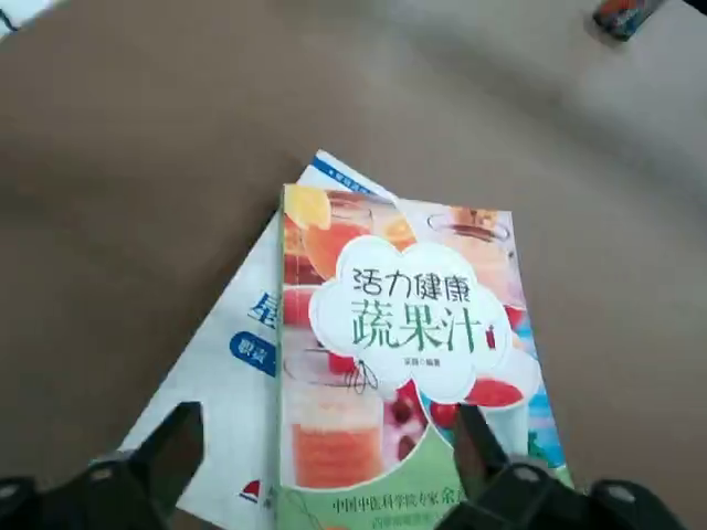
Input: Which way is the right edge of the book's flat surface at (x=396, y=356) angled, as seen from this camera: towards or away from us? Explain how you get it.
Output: Normal (right, down, forward): [0.30, -0.48, -0.82]
Result: Away from us
